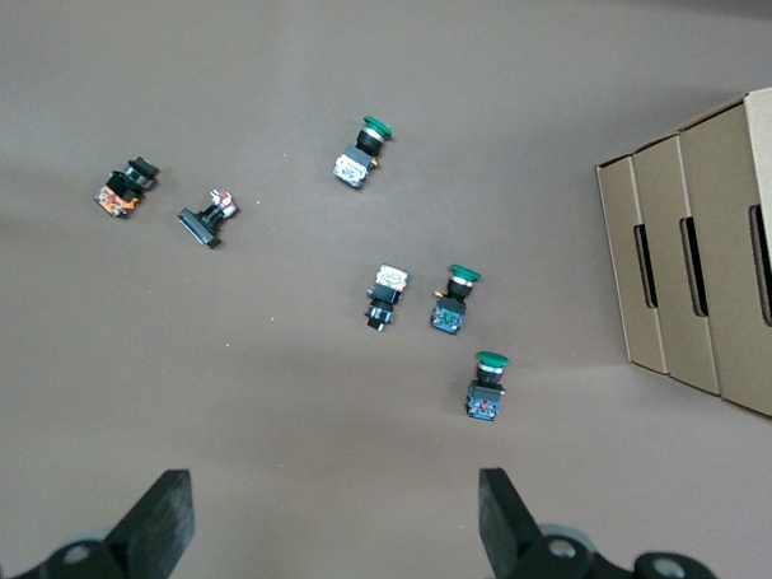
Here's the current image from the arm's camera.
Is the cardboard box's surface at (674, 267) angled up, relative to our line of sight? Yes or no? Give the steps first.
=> Normal (right, down, forward): [-0.98, 0.20, 0.02]
Result: No.
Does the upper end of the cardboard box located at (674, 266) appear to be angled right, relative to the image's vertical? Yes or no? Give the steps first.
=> Ends: upper (653, 140); lower (695, 393)
Result: No.
